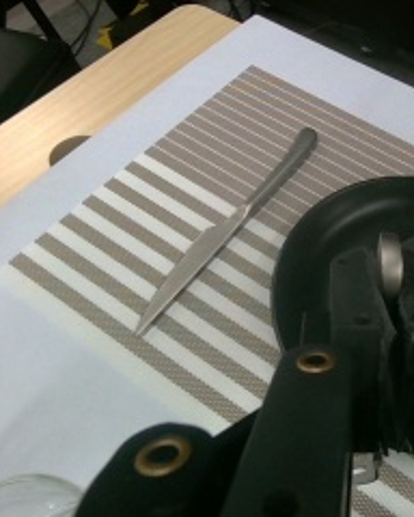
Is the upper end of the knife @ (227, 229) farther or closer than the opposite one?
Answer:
Farther.
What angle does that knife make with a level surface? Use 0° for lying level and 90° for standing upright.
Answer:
0 degrees.
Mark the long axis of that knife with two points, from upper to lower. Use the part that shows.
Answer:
(319, 135) and (129, 329)
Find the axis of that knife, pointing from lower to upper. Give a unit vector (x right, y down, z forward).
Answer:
[0.65, -0.70, 0.30]
